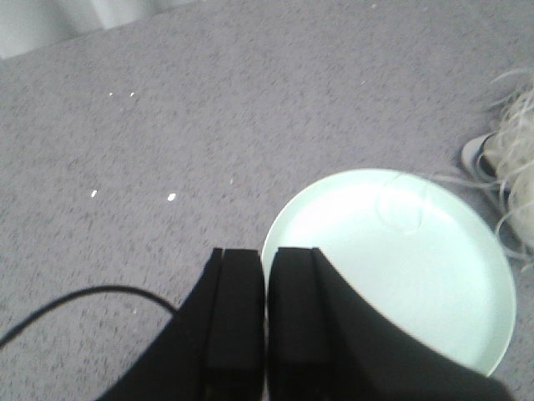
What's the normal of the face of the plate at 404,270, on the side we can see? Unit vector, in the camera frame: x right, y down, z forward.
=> [-0.08, -0.44, -0.90]
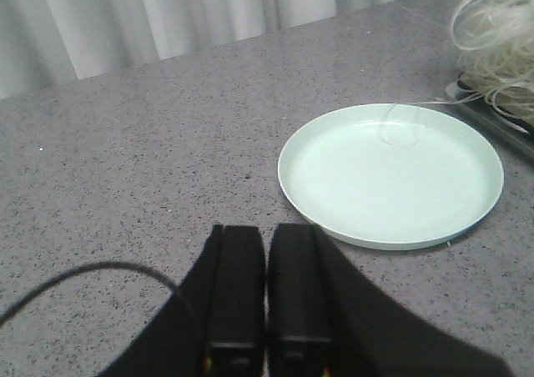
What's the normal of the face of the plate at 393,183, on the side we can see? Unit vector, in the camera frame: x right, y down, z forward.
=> [-0.14, -0.72, -0.68]
